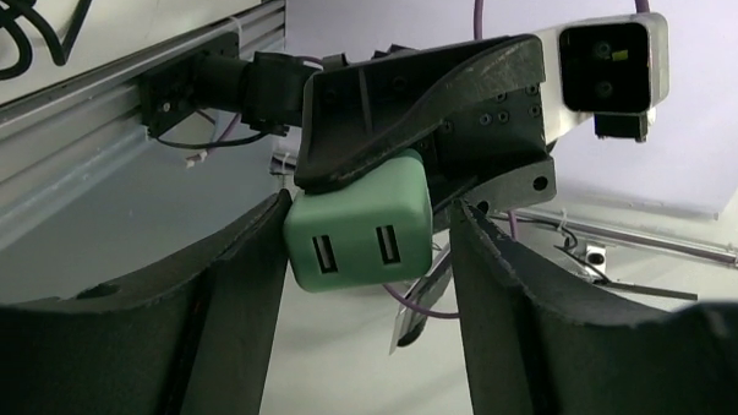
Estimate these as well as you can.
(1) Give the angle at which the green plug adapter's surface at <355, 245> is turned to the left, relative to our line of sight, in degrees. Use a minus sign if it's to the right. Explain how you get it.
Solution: Normal (right, down, forward): x=-0.09, y=0.42, z=-0.90
Result: 8
